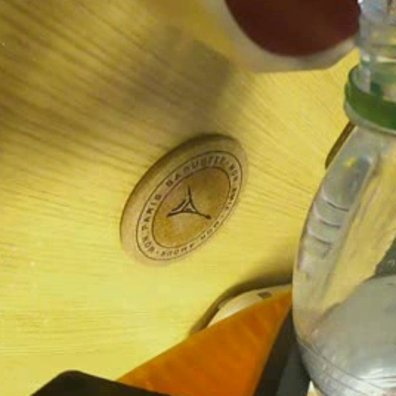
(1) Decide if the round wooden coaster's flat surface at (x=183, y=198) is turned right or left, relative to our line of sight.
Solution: Right
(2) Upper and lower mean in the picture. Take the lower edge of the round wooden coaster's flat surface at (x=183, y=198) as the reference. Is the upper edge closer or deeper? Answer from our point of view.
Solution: Closer
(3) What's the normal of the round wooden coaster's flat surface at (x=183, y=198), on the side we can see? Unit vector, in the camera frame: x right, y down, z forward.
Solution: [0.69, 0.53, -0.48]
